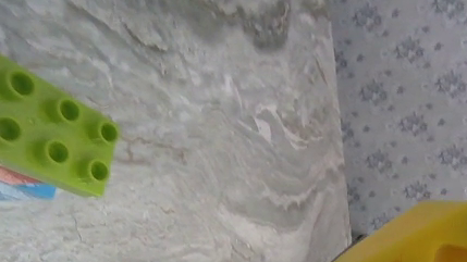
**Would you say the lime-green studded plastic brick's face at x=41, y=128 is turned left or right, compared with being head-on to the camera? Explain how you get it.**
Normal (right, down, forward): [0.81, -0.05, -0.58]
Result: Right.

